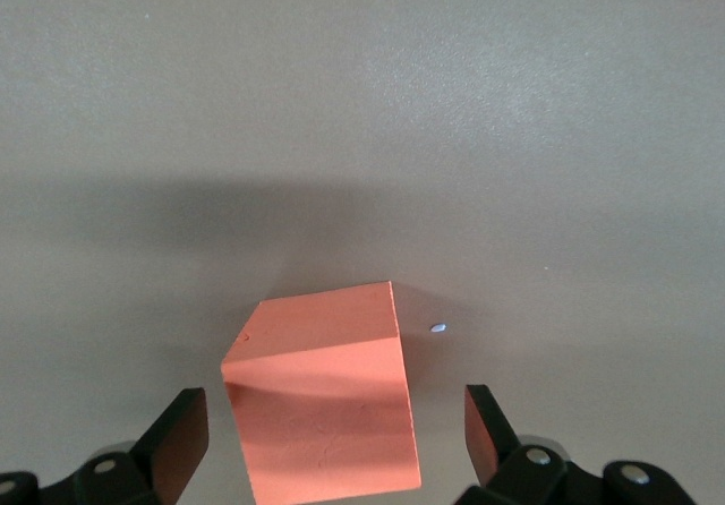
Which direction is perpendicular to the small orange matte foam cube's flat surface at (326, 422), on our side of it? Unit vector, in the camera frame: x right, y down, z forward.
(-0.02, 0.21, -0.98)
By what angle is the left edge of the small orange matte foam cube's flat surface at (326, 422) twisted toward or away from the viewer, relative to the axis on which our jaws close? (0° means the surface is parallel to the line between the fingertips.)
Away by 1 degree.
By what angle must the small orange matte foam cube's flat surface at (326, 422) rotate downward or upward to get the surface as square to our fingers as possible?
Turn it up by 3 degrees.
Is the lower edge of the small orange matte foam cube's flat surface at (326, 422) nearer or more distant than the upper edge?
More distant.
